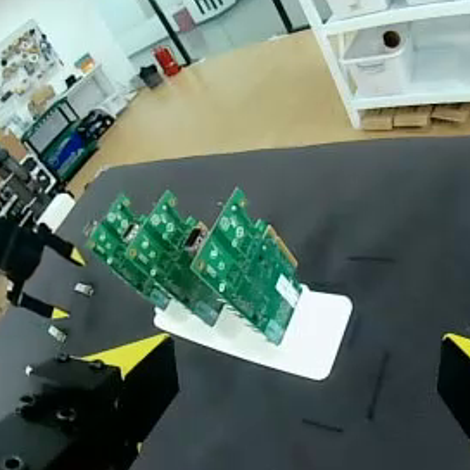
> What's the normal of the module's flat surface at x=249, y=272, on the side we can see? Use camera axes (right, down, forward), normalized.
x=0.74, y=0.06, z=-0.67
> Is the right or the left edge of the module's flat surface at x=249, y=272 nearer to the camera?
Left.
